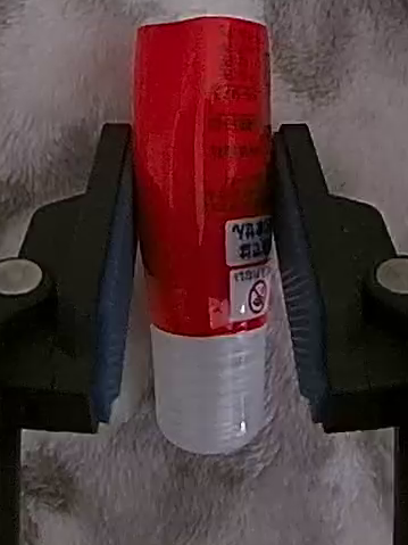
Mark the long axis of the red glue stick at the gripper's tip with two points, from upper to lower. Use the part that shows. (198, 15) and (210, 456)
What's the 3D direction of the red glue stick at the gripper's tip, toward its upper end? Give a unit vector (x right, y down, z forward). [-0.03, -0.94, -0.34]
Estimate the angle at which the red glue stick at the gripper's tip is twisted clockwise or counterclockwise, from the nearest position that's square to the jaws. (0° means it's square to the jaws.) Counterclockwise by 2 degrees.
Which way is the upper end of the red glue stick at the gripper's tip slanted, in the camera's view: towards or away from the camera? Towards.
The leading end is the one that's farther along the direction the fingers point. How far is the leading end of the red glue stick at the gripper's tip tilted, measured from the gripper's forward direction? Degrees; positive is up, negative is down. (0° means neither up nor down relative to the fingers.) 70
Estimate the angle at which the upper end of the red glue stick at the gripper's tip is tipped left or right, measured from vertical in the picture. Left by 2 degrees.
